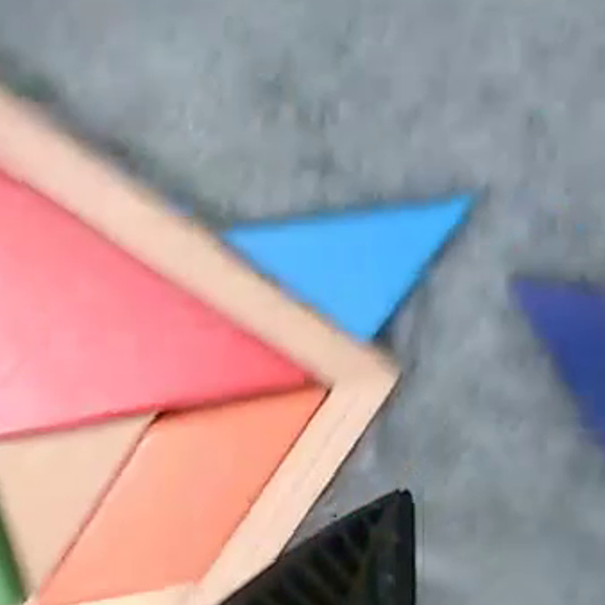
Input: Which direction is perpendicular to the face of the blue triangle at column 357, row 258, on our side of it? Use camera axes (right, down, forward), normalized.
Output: (-0.14, 0.13, -0.98)
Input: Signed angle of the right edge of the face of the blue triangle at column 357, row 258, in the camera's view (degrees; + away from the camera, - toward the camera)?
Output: -4
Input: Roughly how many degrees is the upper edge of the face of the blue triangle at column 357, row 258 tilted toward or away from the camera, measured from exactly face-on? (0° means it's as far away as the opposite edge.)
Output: toward by 5°
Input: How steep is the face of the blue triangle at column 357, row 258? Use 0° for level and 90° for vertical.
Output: 1°
